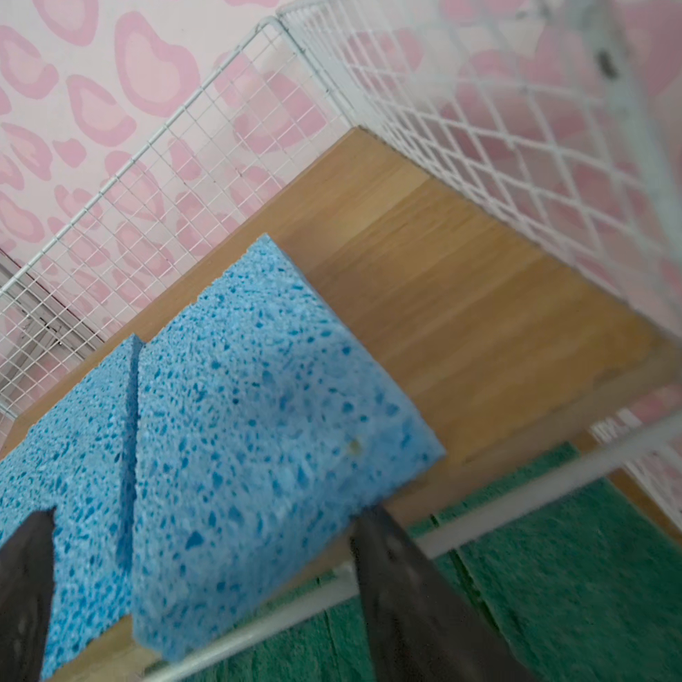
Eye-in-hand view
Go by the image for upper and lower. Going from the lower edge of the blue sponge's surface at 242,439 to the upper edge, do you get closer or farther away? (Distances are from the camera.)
farther away
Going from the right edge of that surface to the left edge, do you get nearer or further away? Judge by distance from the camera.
further away
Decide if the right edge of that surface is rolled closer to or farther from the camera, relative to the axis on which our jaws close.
closer
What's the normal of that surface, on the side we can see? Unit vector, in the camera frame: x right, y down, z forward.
(-0.51, -0.58, -0.64)
